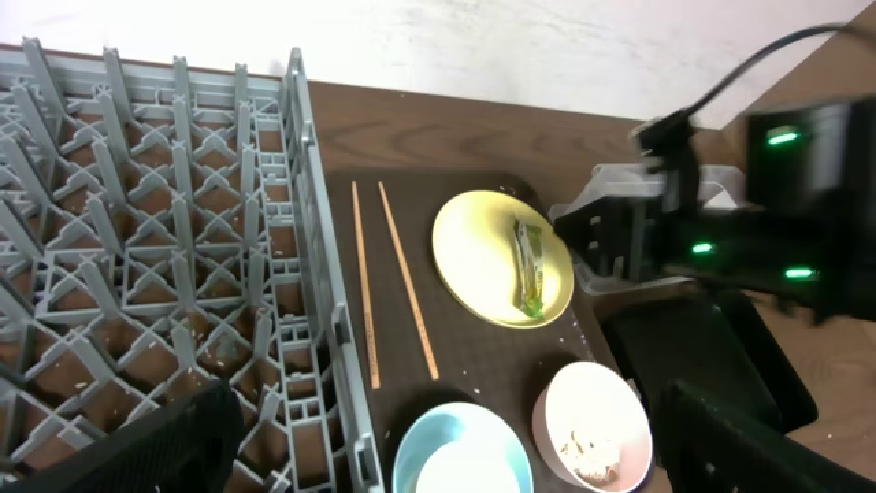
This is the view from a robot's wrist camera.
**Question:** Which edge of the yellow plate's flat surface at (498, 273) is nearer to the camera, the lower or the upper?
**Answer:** The lower edge

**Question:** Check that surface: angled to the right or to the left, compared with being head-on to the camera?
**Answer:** To the right

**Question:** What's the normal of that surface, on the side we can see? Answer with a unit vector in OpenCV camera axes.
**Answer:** (0.34, -0.50, -0.79)

